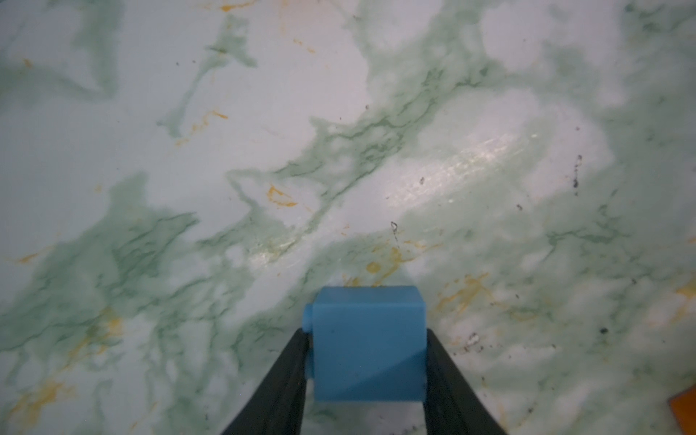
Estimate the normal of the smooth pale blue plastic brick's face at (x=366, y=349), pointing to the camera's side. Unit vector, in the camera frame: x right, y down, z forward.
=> (-0.05, 0.10, -0.99)
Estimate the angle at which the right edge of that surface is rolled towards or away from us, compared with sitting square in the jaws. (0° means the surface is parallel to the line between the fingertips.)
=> 0°.
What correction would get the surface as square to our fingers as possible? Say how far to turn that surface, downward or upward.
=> Turn it downward by 24°.
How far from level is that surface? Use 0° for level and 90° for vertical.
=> 1°.
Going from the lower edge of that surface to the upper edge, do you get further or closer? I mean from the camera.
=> Closer.
